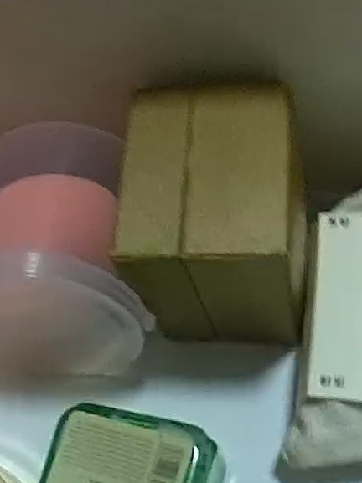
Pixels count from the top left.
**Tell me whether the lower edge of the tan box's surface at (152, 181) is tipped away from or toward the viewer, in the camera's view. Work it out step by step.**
Normal (right, down, forward): (-0.16, -0.48, -0.86)
Result: toward the viewer

